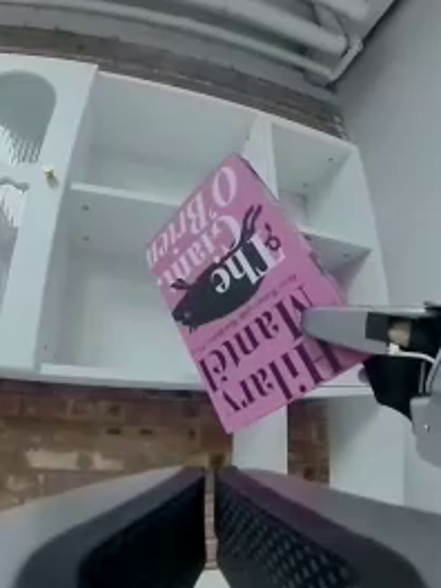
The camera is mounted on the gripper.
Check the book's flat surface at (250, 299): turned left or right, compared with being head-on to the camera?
left
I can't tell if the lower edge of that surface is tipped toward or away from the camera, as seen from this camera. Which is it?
toward
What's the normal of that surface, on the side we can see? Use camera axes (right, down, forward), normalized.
(-0.57, -0.15, -0.81)
